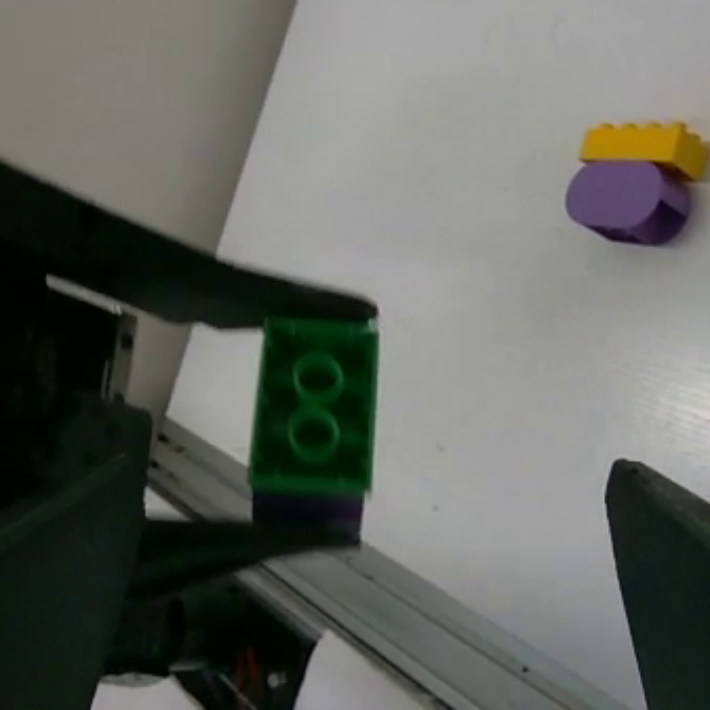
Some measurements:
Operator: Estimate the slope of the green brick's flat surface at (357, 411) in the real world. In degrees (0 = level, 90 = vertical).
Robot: 53 degrees
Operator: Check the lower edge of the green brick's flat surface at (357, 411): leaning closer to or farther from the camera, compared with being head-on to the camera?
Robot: closer to the camera
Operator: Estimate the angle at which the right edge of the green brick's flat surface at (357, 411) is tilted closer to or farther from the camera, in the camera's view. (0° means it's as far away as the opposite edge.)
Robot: 4 degrees farther from the camera
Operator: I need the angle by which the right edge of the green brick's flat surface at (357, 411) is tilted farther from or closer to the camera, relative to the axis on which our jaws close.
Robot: 7 degrees farther from the camera
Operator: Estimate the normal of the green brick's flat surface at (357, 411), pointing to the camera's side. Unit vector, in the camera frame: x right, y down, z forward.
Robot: x=0.06, y=-0.41, z=-0.91
